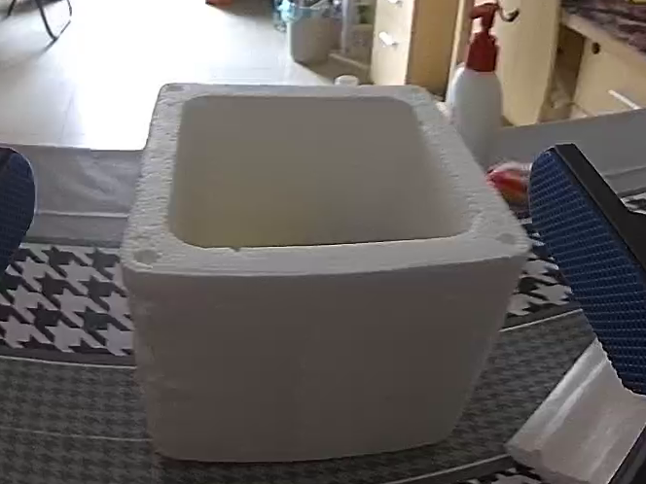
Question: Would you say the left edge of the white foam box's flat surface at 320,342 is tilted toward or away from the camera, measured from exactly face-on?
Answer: Toward.

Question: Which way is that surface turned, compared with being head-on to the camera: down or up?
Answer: Down.

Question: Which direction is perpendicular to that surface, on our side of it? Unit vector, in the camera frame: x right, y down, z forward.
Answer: [0.15, 0.64, -0.75]

